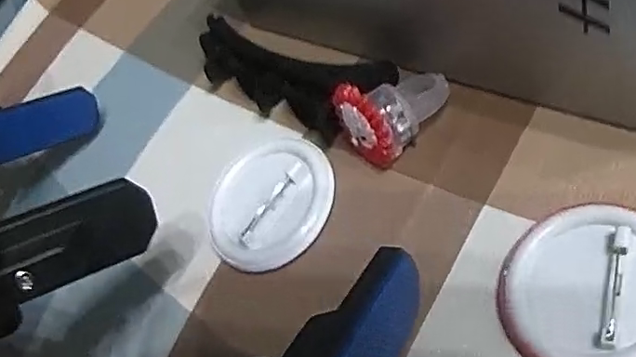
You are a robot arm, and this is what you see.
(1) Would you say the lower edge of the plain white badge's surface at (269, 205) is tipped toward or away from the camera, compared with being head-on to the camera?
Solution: toward
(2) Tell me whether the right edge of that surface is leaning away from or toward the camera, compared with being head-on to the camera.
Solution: toward
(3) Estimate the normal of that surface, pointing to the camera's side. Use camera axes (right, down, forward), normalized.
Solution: (-0.44, -0.53, -0.73)
